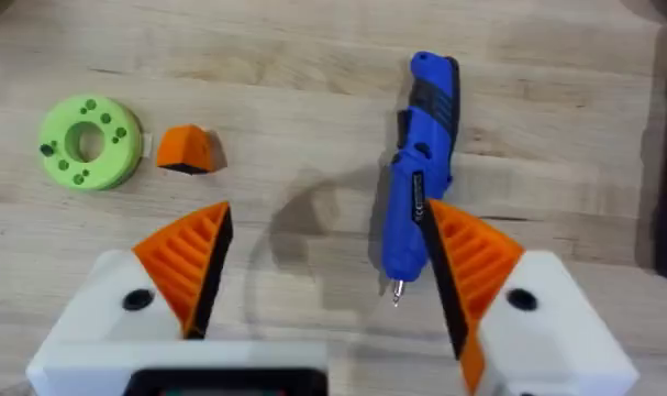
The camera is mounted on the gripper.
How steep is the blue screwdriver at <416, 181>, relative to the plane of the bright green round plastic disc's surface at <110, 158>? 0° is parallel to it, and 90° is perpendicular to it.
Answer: 2°
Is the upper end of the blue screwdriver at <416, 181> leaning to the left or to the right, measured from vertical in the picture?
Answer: right
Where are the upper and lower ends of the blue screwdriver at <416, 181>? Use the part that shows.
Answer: <443, 53> and <389, 303>
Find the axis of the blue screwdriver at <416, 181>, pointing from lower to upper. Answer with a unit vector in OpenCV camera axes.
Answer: x=0.22, y=-0.97, z=0.06
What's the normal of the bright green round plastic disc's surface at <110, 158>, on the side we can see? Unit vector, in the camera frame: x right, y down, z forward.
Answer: x=0.02, y=-0.02, z=-1.00
